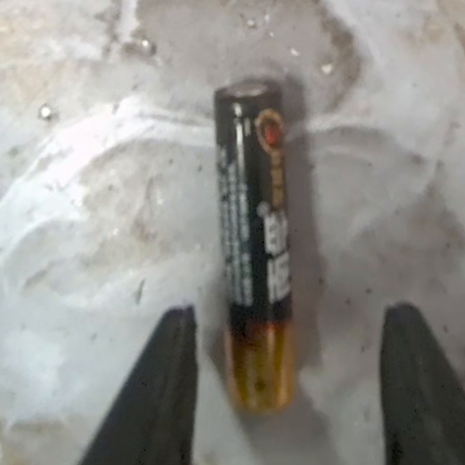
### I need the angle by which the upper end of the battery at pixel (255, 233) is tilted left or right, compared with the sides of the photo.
2 deg left

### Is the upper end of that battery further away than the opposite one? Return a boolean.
false

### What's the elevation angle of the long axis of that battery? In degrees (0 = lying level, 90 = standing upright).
2 deg

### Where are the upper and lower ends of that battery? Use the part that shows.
(249, 79) and (263, 412)

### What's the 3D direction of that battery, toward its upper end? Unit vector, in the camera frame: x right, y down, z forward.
[-0.06, -0.92, -0.40]

